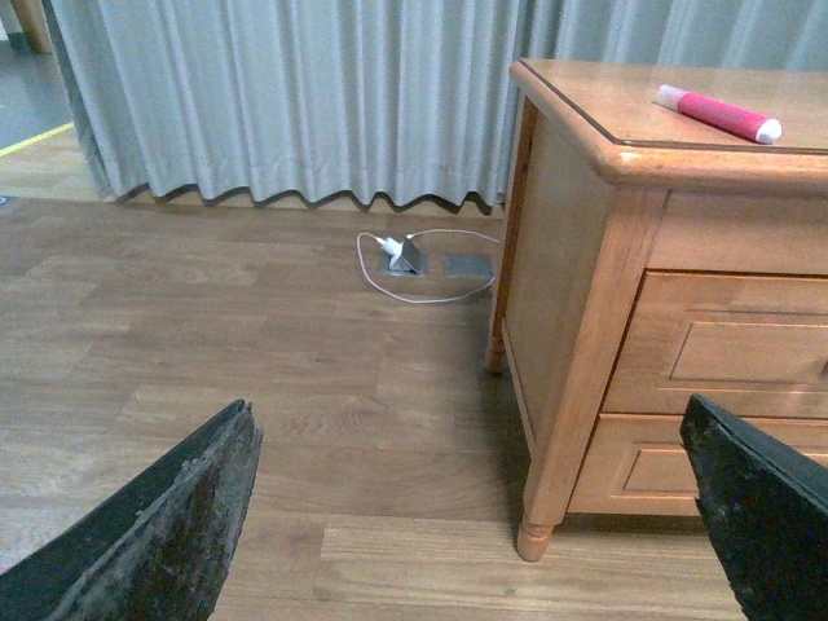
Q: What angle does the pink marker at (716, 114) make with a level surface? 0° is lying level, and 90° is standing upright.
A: 1 degree
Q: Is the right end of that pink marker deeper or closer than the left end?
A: closer
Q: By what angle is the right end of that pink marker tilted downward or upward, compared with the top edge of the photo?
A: down by 20 degrees
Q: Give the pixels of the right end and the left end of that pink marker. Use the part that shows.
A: (779, 136) and (658, 93)
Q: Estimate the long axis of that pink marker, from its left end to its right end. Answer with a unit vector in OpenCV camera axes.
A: (0.14, 0.54, -0.83)
